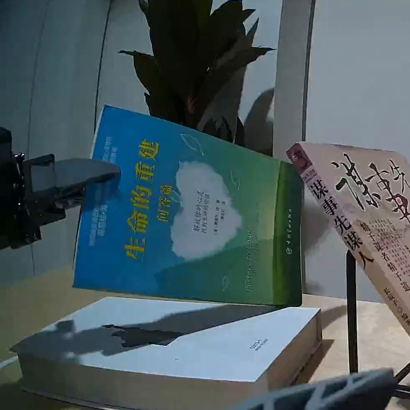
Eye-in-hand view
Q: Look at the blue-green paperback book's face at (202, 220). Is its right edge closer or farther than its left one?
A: Farther.
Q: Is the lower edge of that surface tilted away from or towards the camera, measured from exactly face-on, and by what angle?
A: Towards by 14°.
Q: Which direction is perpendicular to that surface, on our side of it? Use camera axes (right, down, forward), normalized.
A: (0.44, -0.24, -0.86)
